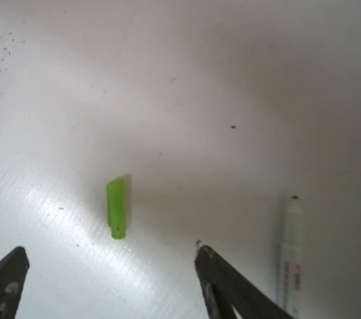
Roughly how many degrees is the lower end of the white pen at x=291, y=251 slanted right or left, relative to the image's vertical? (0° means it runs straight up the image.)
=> 4 deg left
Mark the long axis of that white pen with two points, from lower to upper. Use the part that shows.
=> x=287, y=314 and x=295, y=195
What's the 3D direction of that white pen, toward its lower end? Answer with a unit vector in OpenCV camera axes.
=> (-0.07, 1.00, -0.01)
